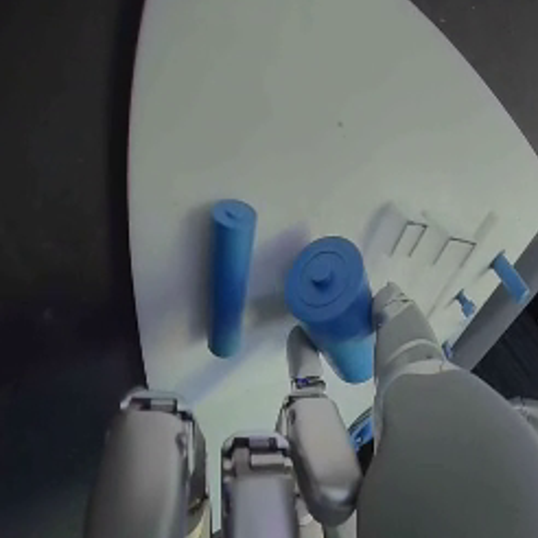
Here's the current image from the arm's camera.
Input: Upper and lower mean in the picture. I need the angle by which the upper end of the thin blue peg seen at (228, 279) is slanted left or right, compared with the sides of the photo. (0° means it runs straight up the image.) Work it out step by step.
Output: Ends: upper (236, 200); lower (224, 357)
Result: 5 degrees right
